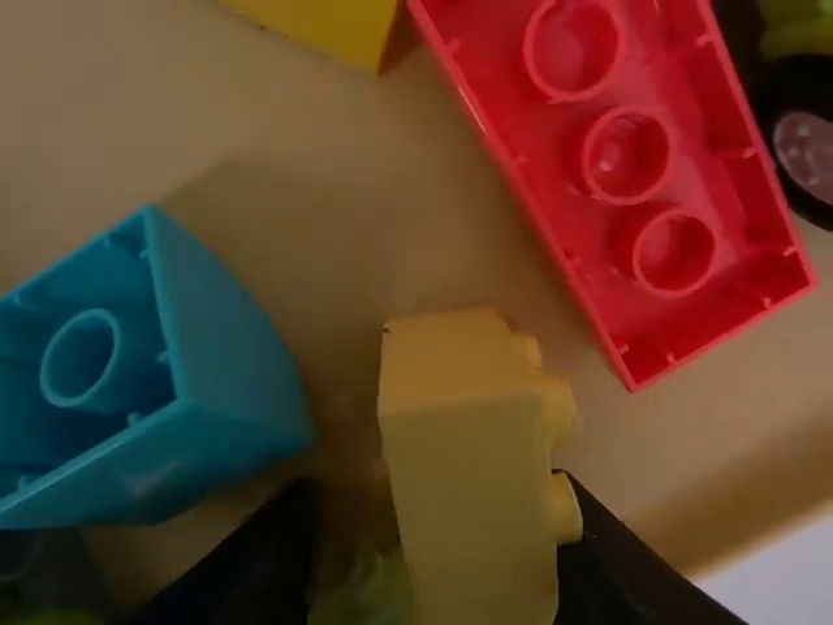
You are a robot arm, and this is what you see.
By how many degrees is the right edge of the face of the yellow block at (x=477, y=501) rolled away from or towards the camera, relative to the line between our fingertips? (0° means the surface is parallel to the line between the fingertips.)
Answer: away from the camera by 1°
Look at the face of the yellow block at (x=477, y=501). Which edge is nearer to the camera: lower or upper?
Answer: the upper edge
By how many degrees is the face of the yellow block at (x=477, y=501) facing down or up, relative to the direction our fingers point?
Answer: up by 10°
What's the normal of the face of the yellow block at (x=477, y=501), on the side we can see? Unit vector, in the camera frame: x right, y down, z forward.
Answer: (0.00, 0.26, -0.96)
